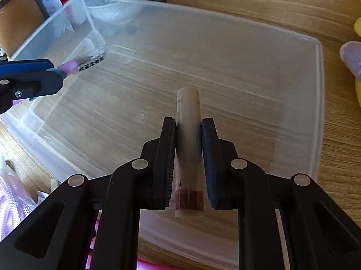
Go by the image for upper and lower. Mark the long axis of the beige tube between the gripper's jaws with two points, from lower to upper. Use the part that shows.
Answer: <190, 217> and <186, 86>
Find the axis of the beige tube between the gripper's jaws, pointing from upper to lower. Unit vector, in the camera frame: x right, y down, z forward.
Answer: x=0.00, y=0.90, z=-0.43
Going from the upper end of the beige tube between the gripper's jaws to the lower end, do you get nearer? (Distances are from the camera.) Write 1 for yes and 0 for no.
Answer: 1
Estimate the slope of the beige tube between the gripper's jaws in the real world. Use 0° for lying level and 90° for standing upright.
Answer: 4 deg
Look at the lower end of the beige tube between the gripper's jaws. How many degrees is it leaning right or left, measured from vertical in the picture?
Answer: right by 1 deg
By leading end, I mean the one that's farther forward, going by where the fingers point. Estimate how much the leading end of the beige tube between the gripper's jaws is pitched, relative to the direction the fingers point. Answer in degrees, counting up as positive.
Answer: 33
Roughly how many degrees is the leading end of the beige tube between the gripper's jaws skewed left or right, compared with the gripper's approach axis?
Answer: left by 1 deg
